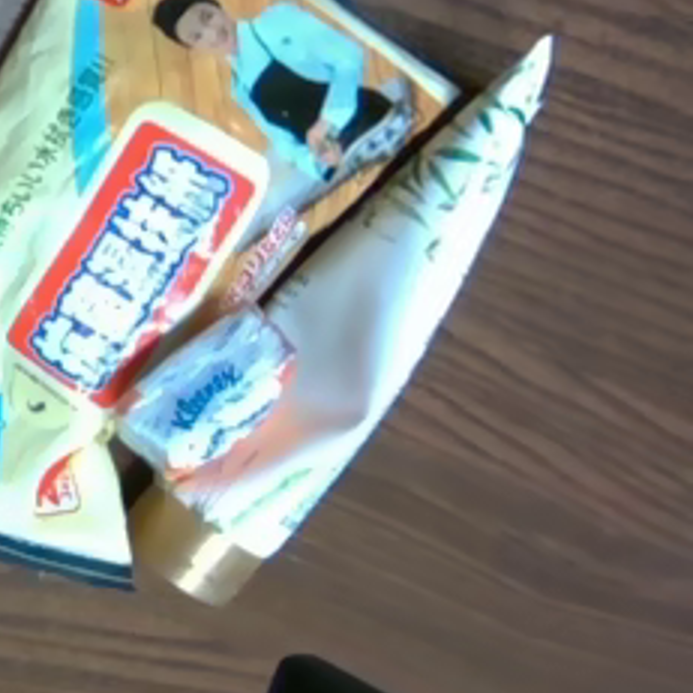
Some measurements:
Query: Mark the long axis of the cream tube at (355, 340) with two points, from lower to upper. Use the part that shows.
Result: (198, 597) and (541, 37)
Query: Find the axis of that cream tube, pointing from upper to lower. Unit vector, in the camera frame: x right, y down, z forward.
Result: [-0.46, 0.88, -0.14]
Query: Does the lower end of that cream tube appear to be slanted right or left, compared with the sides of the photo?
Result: left
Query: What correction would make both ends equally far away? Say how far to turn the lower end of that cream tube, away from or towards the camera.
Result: turn it 9 degrees away from the camera
